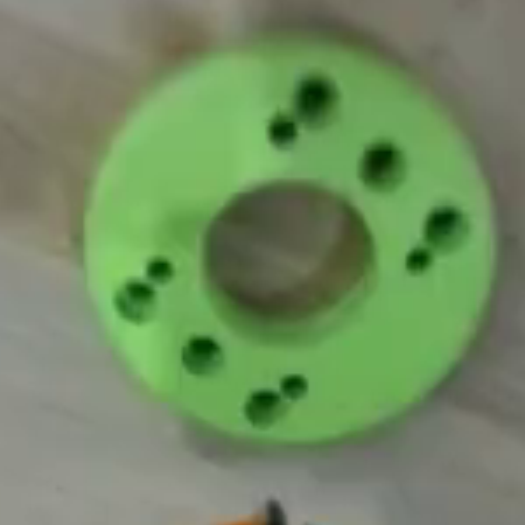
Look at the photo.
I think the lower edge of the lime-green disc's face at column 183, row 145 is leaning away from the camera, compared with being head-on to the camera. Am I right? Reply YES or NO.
YES
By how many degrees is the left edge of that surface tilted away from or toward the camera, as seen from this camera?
Away by 4°.
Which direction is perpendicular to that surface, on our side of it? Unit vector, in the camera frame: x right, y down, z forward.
(-0.01, 0.36, -0.93)
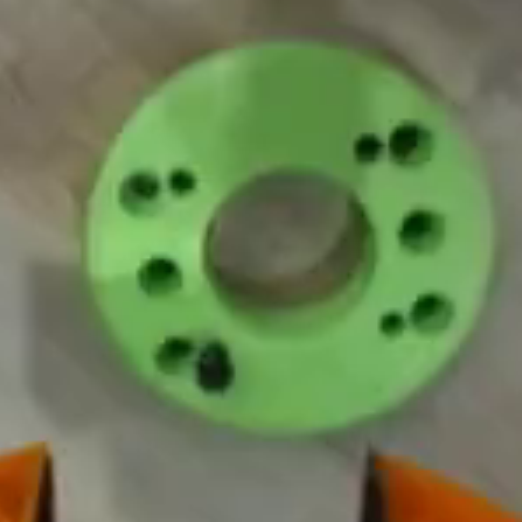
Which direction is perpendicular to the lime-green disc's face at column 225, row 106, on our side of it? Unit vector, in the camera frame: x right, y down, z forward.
(0.03, 0.27, -0.96)
